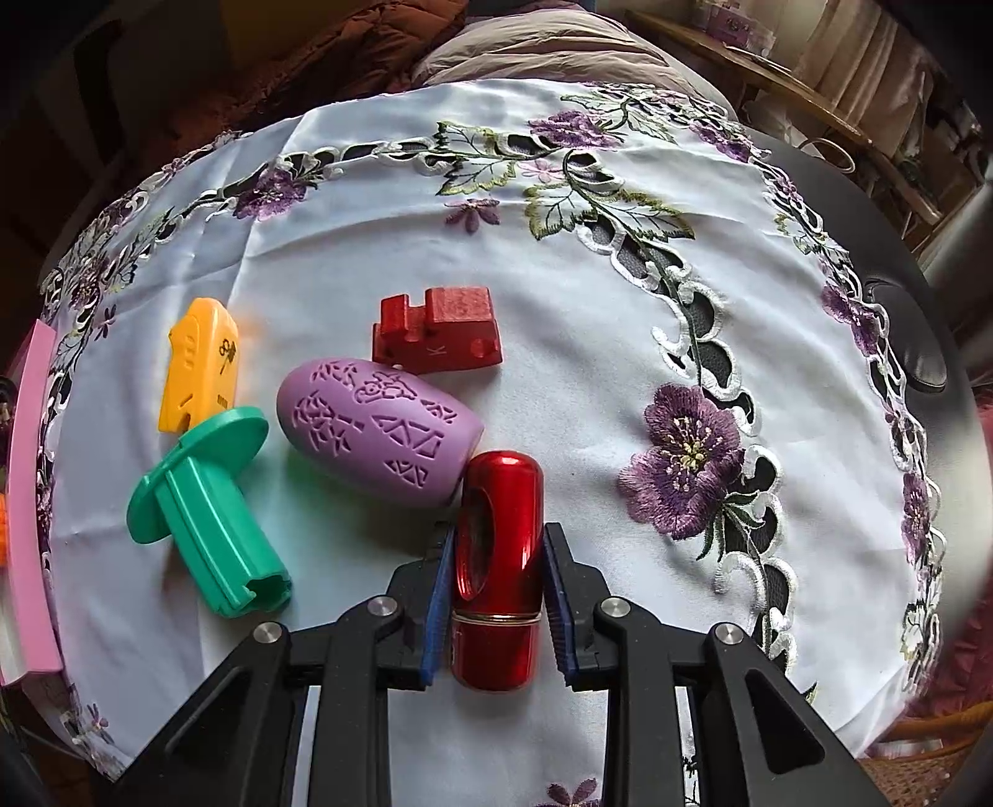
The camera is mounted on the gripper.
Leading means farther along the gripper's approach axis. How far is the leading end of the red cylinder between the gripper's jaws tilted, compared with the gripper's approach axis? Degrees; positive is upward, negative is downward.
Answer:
56
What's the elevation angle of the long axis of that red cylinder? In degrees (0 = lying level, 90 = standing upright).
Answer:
1°
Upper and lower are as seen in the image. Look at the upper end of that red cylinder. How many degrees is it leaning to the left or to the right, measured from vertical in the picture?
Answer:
Right by 4°
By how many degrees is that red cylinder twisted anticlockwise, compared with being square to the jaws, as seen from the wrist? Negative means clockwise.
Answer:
-5
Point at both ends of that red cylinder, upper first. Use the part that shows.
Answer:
x=505, y=450 and x=489, y=690
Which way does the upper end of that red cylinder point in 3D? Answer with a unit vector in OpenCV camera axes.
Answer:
(0.07, -0.92, 0.40)
